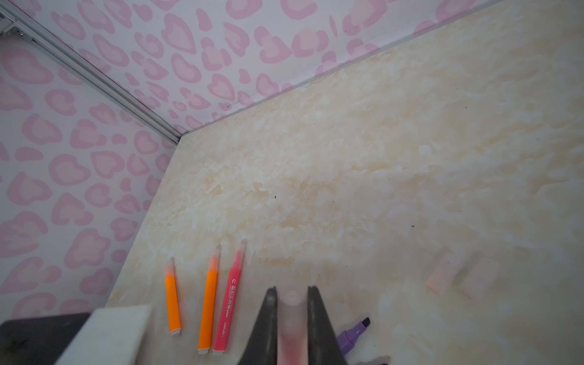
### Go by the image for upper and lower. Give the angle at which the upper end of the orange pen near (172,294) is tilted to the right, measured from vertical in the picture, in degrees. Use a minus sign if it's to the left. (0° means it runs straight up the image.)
-5

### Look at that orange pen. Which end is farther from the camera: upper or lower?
upper

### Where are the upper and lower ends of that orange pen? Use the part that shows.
(168,257) and (175,335)

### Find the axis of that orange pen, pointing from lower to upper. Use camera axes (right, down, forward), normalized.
(-0.49, -0.50, 0.71)

